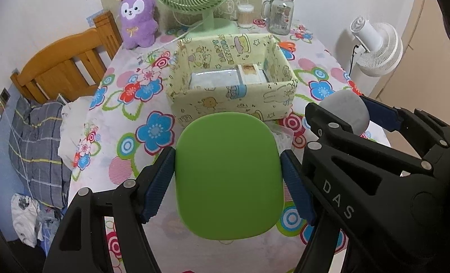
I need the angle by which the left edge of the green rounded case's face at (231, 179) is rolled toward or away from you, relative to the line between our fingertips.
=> 1° away
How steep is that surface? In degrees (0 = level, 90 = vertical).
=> 12°
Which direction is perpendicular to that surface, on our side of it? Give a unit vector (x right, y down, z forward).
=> [-0.02, -0.27, -0.96]
